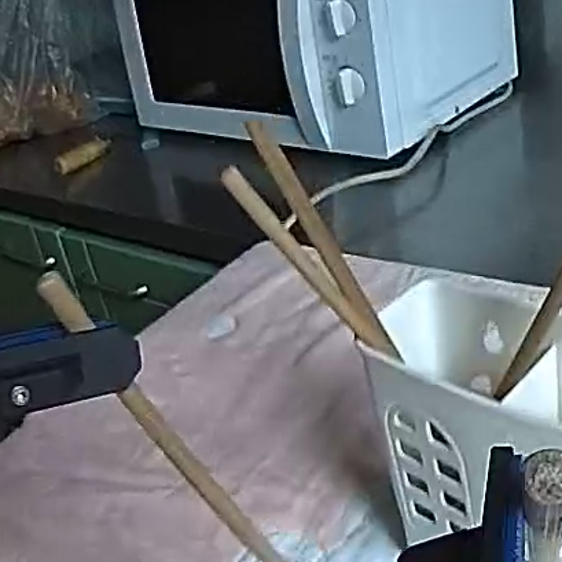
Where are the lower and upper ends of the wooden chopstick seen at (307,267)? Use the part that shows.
(394,362) and (222,170)
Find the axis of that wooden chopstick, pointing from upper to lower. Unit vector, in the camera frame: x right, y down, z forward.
x=0.66, y=0.71, z=0.26
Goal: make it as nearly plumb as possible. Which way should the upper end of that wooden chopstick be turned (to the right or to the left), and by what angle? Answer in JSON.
{"turn": "right", "degrees": 30}
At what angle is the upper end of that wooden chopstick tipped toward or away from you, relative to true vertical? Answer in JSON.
{"direction": "away", "degrees": 9}
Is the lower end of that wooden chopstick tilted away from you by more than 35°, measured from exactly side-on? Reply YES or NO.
NO
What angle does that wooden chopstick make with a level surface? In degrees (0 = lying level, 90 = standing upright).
59°.
